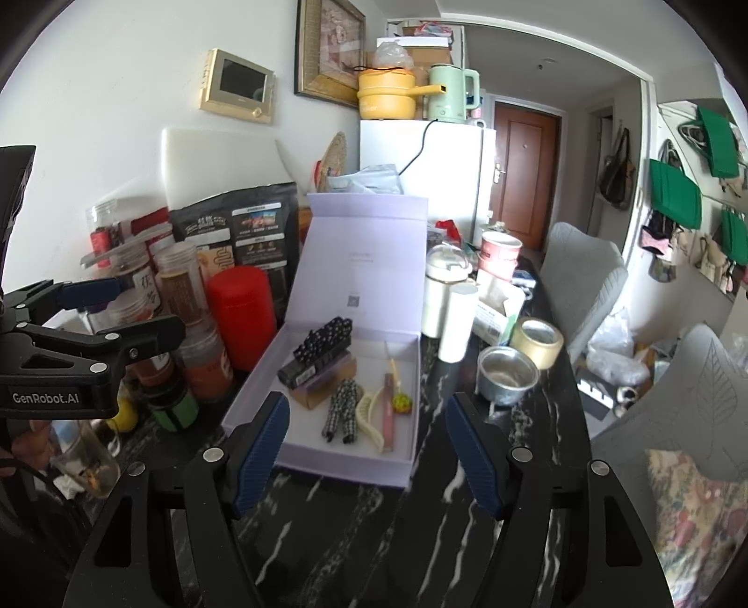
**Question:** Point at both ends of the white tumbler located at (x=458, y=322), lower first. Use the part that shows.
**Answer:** (x=449, y=363) and (x=465, y=281)

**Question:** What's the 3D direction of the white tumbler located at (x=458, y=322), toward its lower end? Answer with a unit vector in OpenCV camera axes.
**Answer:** (-0.01, 0.88, 0.48)

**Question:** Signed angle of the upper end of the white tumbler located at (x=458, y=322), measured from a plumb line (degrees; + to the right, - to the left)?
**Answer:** -1

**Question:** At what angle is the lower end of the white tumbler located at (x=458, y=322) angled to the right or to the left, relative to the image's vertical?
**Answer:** Left by 11°.

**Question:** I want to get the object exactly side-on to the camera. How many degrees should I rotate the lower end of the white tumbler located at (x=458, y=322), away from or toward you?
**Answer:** Turn it toward me by 31°.

